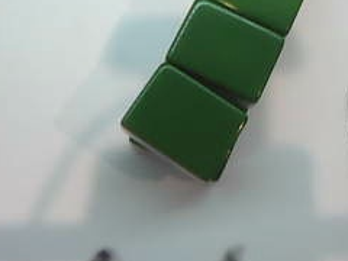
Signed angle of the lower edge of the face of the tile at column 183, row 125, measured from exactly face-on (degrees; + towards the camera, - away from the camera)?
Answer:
7
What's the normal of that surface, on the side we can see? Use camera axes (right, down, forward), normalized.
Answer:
(0.06, -0.11, -0.99)
